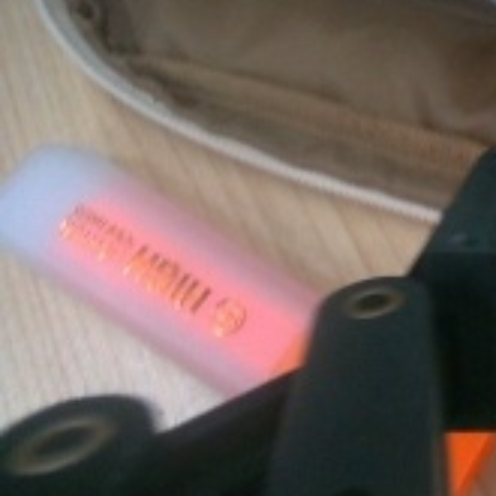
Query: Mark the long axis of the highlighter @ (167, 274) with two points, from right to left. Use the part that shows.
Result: (299, 361) and (8, 172)
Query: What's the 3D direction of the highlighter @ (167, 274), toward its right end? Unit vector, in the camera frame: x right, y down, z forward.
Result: (0.68, 0.50, -0.54)
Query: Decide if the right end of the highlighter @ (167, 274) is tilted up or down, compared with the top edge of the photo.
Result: Down.
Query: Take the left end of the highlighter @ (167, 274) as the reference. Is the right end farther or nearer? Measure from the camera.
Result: Nearer.
